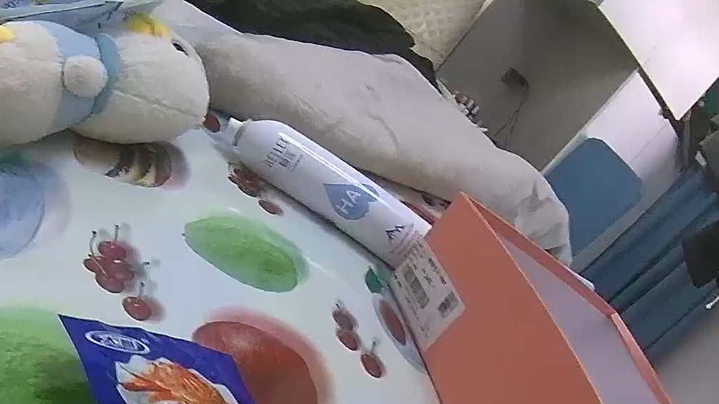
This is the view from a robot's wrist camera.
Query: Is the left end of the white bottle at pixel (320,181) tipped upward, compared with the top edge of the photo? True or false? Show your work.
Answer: Ends: left (222,120); right (414,249)
Result: true
